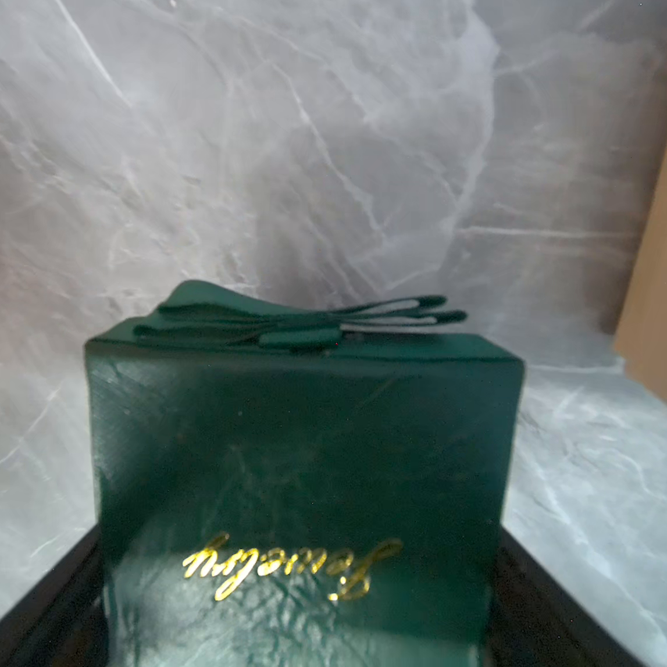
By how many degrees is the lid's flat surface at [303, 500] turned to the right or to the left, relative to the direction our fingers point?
1 degree left
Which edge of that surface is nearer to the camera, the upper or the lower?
upper
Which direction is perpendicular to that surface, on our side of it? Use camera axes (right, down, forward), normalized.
[0.07, 0.20, -0.98]
